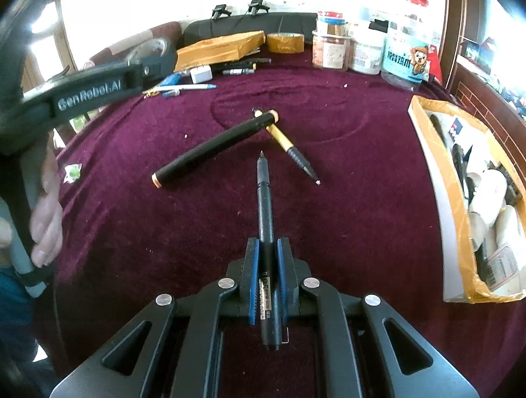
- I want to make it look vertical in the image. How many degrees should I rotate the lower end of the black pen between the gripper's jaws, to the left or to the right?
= Turn it 3° left.
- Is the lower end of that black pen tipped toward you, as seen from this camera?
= Yes.
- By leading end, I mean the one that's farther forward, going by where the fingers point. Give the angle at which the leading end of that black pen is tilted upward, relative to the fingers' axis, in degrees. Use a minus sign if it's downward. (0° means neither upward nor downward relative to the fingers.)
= 33
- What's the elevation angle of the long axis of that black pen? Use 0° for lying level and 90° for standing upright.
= 5°.
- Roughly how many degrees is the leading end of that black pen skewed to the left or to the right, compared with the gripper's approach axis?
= 3° left.
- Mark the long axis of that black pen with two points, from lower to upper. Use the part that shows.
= 272,350 and 261,151
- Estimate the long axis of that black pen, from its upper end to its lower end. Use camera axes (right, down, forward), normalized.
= (0.03, 0.75, -0.66)
